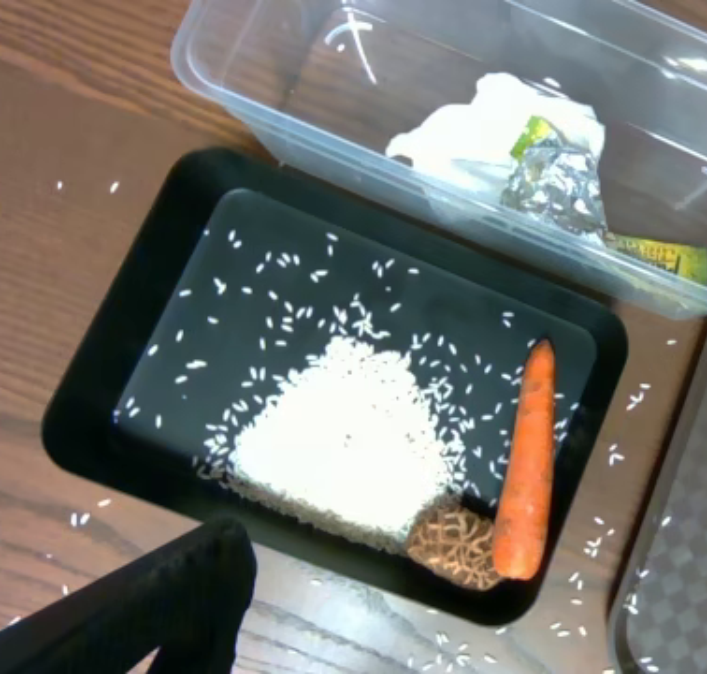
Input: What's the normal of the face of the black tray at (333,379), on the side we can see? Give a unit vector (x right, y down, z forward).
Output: x=-0.18, y=-0.12, z=-0.98
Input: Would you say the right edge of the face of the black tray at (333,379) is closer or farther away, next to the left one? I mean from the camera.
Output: Closer
